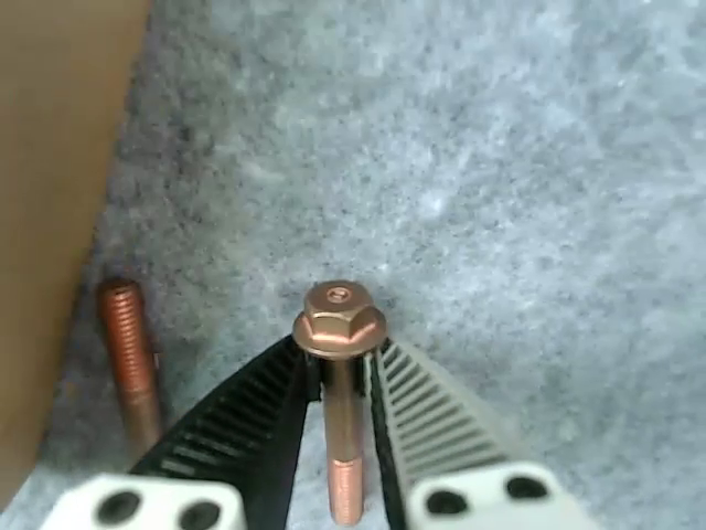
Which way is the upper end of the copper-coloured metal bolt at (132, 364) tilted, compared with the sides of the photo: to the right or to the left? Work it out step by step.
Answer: Ends: upper (115, 278); lower (150, 453)
Result: left
